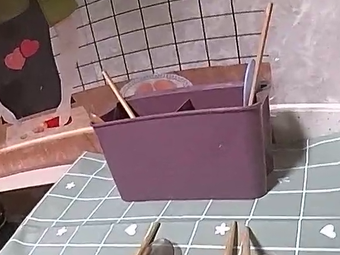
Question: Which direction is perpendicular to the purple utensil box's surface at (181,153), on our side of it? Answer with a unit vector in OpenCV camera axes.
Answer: (-0.36, 0.42, -0.84)

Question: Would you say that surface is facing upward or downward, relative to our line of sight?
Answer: Downward.

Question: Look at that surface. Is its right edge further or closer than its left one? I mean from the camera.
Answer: Closer.

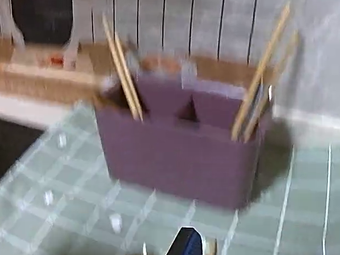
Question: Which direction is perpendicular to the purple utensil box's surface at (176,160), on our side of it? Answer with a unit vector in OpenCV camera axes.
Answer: (-0.41, 0.54, -0.74)

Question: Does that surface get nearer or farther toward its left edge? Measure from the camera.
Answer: Farther.

